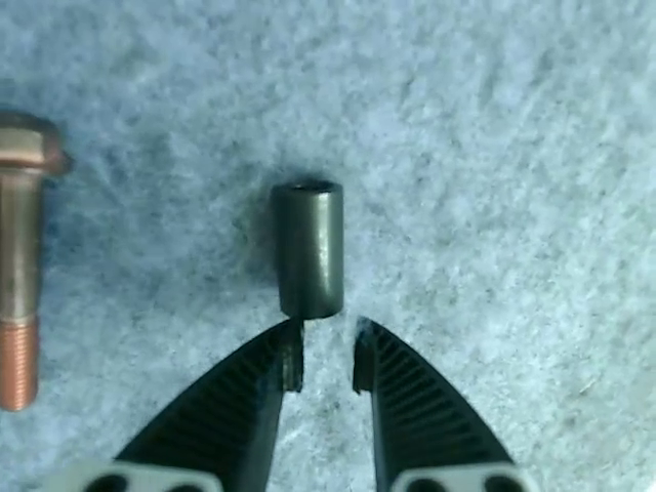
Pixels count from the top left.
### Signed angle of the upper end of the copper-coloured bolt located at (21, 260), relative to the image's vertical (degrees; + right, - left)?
2

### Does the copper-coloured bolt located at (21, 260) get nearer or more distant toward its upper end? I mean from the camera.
nearer

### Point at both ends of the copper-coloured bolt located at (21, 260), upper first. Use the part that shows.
(28, 114) and (16, 410)

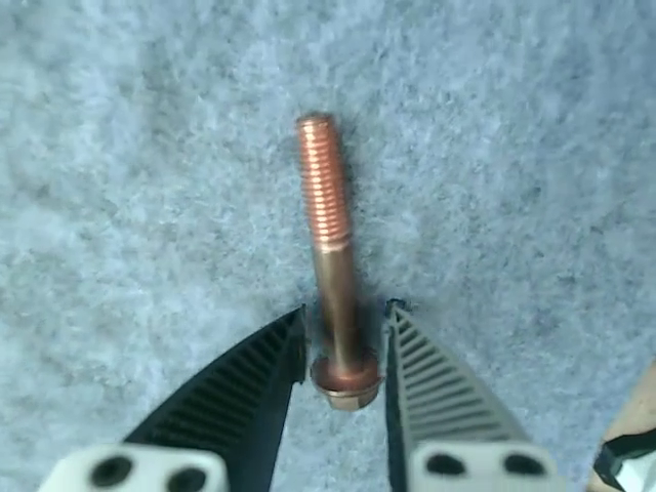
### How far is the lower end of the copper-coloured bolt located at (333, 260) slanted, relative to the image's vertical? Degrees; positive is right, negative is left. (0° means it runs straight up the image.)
6

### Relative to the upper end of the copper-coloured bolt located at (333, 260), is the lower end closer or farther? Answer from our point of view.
farther

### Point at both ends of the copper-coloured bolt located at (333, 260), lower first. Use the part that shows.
(350, 410) and (317, 113)

